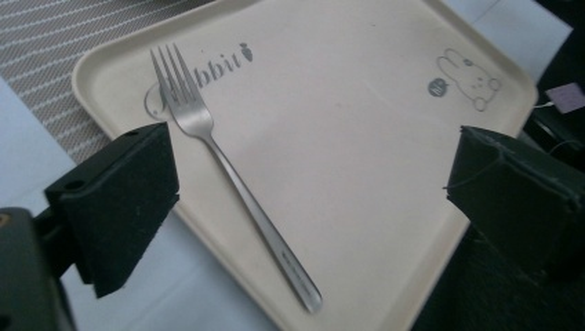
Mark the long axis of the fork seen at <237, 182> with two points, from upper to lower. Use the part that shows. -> <150, 50> and <320, 308>
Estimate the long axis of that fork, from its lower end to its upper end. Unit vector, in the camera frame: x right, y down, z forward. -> (-0.57, -0.79, 0.21)
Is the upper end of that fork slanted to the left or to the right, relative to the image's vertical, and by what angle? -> To the left by 33 degrees
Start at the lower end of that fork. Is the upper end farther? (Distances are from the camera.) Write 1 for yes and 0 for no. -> 1
